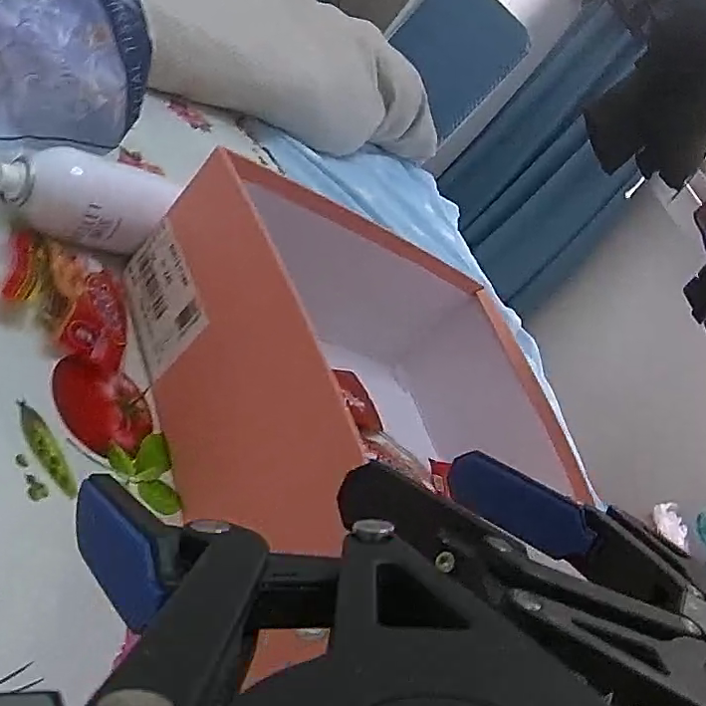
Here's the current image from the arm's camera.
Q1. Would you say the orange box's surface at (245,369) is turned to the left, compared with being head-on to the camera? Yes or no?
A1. Yes.

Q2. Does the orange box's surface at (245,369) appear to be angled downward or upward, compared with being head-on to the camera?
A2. Up.

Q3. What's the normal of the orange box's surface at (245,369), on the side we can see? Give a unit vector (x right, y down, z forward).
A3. [-0.62, -0.19, -0.76]

